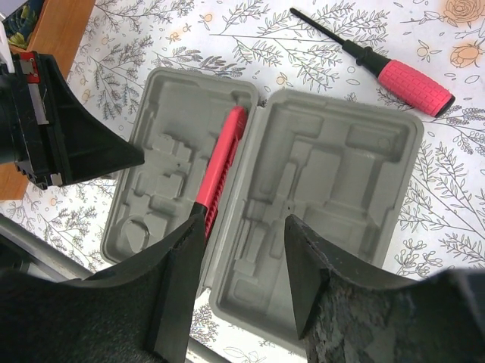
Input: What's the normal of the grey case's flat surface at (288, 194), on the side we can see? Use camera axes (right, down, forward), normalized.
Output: [-0.33, -0.05, -0.94]
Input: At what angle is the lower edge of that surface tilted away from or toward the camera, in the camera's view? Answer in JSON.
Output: {"direction": "toward", "degrees": 1}
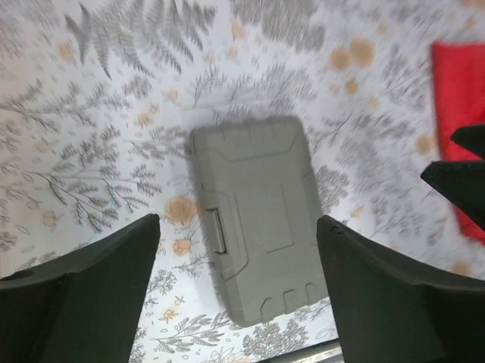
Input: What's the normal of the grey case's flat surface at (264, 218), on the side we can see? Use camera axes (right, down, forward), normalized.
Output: [0.32, -0.07, -0.95]
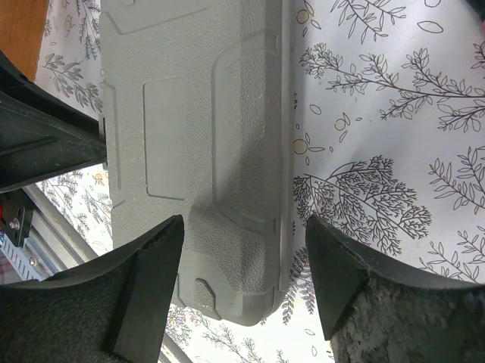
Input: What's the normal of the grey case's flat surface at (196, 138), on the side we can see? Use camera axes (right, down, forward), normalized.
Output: [-0.52, 0.10, -0.85]
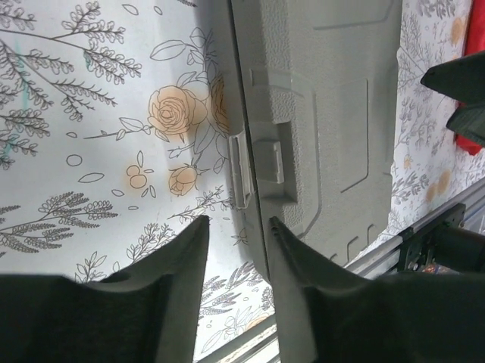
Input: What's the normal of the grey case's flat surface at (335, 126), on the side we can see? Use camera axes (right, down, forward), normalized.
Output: [0.61, 0.22, -0.77]
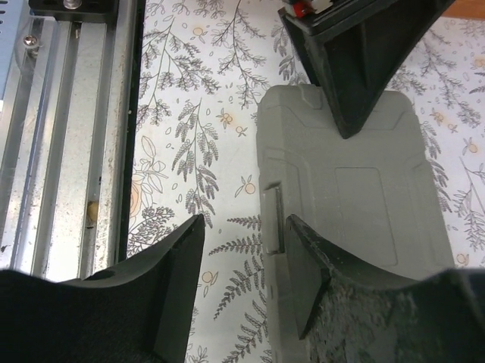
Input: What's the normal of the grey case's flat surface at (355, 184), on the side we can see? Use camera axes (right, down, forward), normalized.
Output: [0.11, -0.32, -0.94]
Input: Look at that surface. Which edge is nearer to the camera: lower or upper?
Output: lower
